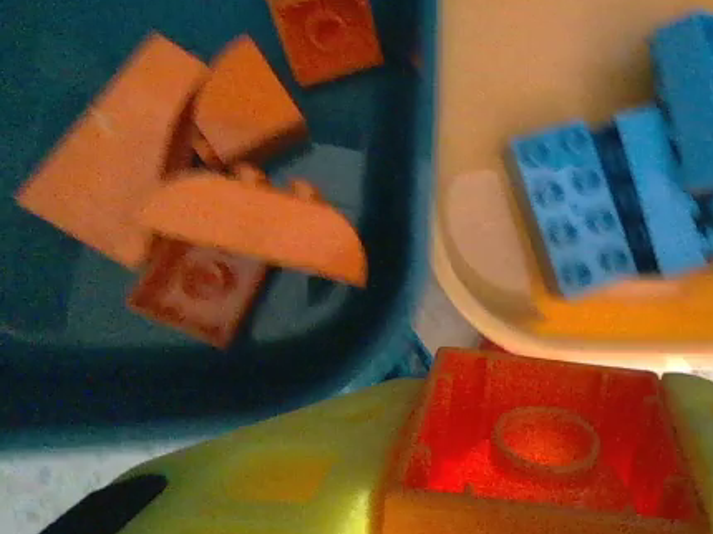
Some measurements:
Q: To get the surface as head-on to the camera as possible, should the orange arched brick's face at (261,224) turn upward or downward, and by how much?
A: turn it down by 6°
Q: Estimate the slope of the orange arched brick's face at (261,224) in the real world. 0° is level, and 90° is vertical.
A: 3°
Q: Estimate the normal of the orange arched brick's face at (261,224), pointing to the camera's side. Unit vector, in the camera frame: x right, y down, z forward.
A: x=0.01, y=-0.05, z=-1.00
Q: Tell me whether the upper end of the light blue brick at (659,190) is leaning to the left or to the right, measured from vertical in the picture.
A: left
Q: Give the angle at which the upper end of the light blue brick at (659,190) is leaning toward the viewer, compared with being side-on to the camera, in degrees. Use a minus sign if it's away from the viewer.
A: 2
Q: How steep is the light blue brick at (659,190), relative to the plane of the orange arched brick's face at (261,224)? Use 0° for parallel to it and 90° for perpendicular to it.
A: 3°
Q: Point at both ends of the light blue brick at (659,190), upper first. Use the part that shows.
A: (634,108) and (685,273)
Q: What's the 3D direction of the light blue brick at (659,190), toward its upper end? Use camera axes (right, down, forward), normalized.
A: x=-0.29, y=-0.96, z=-0.01
